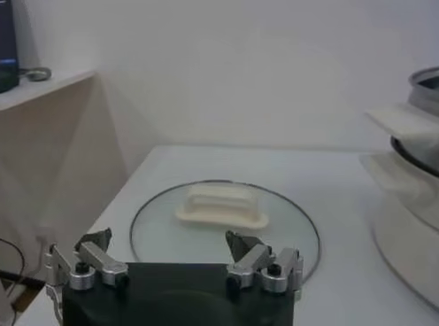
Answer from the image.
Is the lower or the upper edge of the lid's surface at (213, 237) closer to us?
Lower.
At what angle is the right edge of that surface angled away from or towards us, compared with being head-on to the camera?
Away by 1 deg.
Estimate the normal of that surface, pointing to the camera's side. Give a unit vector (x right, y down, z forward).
x=0.00, y=-0.89, z=-0.45
